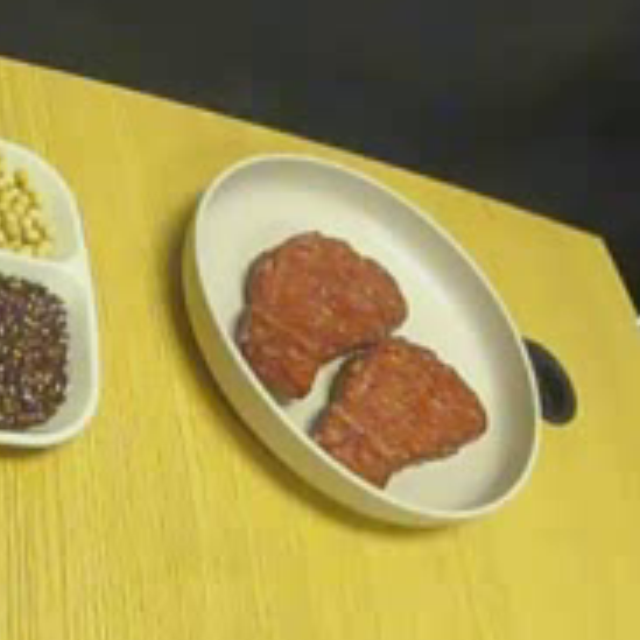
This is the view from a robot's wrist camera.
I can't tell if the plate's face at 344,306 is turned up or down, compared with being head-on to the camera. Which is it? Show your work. Normal (right, down, forward): [0.59, -0.54, -0.60]
Result: up
